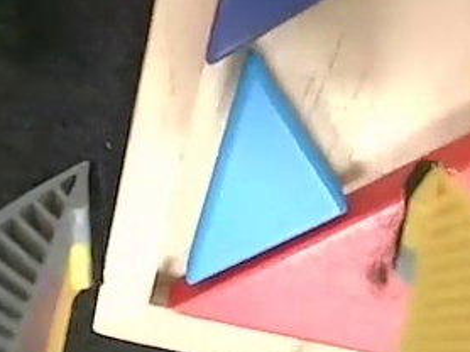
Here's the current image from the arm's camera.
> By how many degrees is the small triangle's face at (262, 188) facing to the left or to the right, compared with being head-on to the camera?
2 degrees right
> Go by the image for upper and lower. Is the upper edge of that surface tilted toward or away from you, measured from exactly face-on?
toward
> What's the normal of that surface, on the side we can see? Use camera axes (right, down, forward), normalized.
x=0.00, y=0.54, z=-0.84
